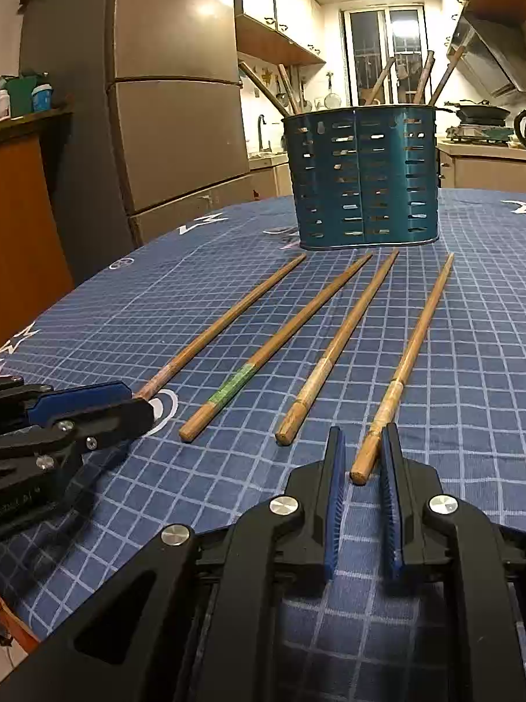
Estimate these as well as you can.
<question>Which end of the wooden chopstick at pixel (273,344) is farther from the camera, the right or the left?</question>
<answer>right</answer>
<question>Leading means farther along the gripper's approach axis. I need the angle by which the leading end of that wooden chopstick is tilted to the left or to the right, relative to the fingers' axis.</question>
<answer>23° right</answer>
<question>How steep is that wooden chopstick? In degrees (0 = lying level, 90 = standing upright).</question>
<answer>0°</answer>
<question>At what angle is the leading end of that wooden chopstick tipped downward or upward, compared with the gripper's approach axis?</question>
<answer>20° up</answer>
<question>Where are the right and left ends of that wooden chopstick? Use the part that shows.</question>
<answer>(370,253) and (181,439)</answer>
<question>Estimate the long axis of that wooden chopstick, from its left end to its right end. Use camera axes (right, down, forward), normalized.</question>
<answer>[0.56, -0.54, 0.63]</answer>
